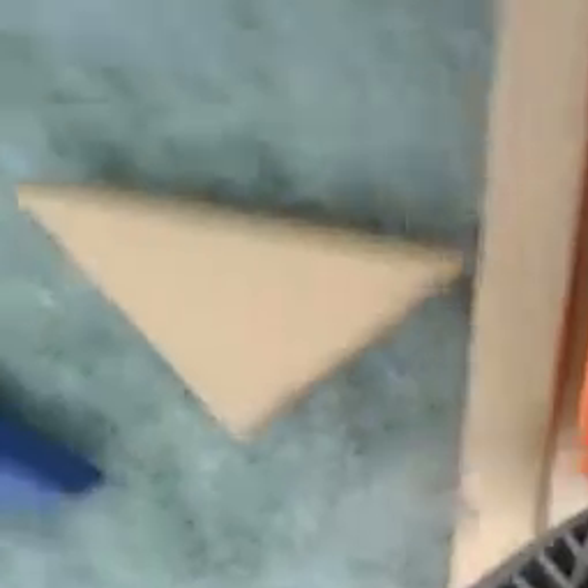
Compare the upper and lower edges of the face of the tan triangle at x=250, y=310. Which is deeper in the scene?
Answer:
lower
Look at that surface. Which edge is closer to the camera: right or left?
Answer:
right
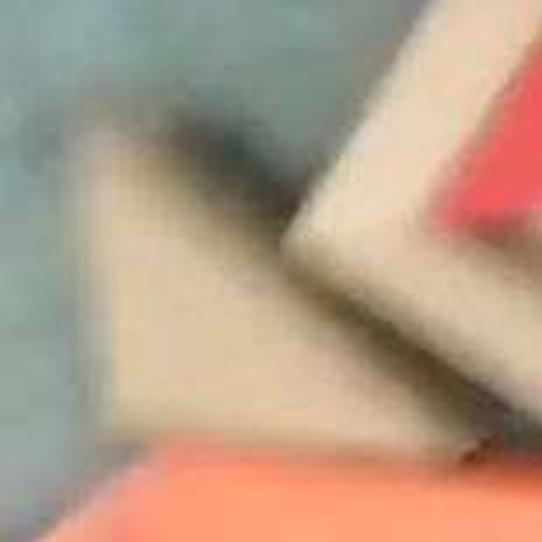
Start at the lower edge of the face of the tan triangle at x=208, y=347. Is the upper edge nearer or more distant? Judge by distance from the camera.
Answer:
nearer
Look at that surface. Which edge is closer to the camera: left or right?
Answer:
right
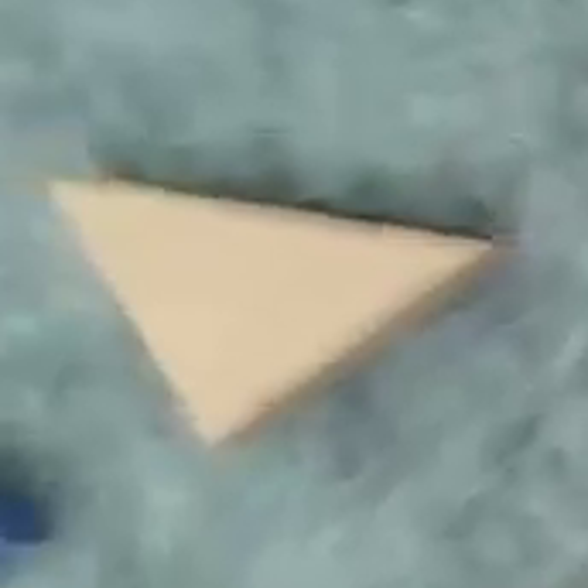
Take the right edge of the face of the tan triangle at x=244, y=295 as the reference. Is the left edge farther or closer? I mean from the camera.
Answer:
farther
